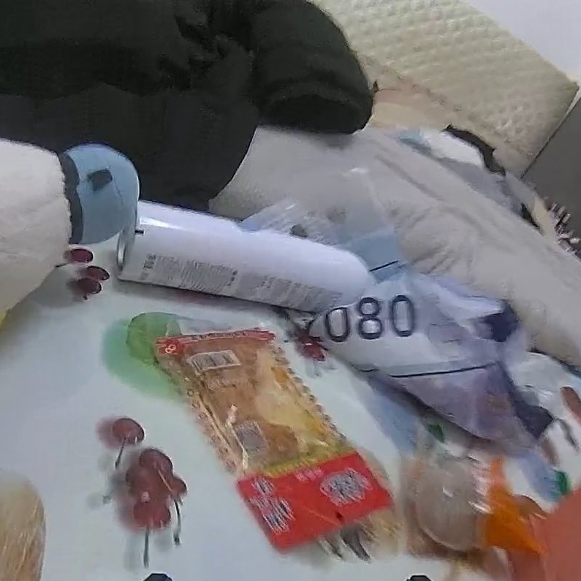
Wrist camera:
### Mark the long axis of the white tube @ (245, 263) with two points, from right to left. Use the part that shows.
(370, 292) and (119, 241)

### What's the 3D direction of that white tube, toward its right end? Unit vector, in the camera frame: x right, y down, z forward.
[0.87, 0.19, 0.45]

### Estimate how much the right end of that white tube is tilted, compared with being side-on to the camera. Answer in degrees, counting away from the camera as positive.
23

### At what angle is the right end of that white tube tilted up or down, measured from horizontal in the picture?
12° down.

